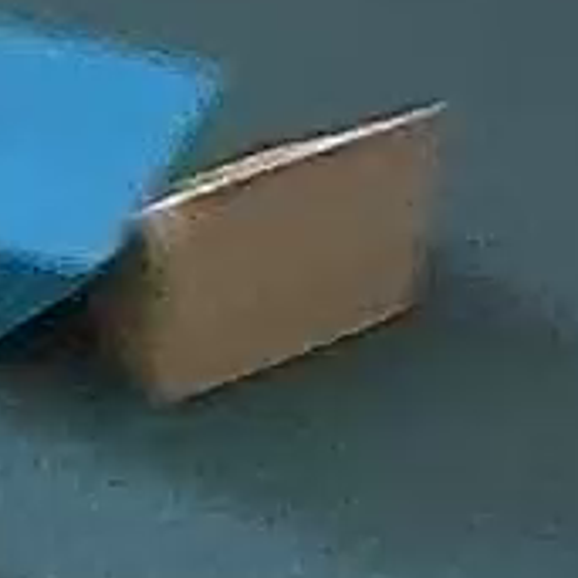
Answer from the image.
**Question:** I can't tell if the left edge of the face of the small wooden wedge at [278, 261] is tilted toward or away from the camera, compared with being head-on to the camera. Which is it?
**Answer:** Toward the camera

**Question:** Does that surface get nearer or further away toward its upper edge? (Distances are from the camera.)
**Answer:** Nearer

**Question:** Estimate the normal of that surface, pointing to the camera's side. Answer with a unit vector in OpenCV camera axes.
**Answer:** x=0.57, y=0.54, z=-0.62

